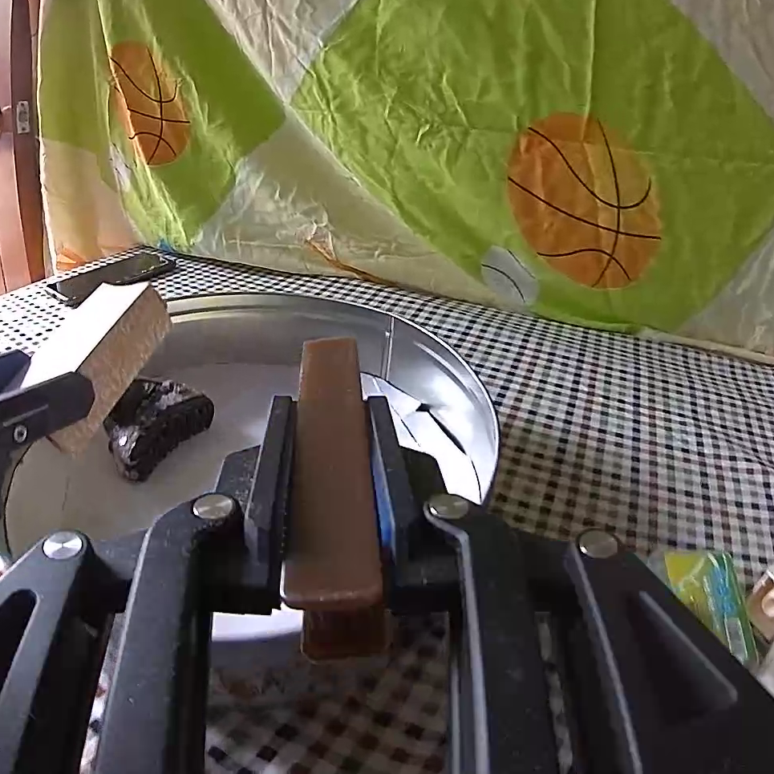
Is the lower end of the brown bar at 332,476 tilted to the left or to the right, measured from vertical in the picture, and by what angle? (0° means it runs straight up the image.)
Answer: 0°.
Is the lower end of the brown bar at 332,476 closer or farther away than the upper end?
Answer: Closer.
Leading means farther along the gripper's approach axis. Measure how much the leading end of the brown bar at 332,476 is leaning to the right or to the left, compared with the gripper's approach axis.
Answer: 1° right.
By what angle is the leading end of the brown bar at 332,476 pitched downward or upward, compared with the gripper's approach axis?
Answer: 12° up.
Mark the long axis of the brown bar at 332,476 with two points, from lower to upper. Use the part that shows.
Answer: 331,611 and 333,338
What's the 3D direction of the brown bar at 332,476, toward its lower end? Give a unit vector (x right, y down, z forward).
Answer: (0.09, 0.63, -0.77)
